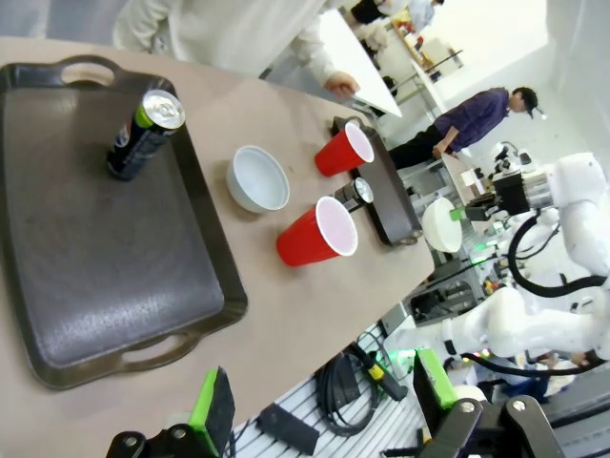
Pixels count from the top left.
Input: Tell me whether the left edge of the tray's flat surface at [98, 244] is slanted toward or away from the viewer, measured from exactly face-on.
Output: toward
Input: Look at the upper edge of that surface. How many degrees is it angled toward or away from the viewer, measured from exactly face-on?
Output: 21° away
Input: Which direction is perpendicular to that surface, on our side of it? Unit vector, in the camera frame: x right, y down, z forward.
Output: (0.73, -0.38, -0.57)
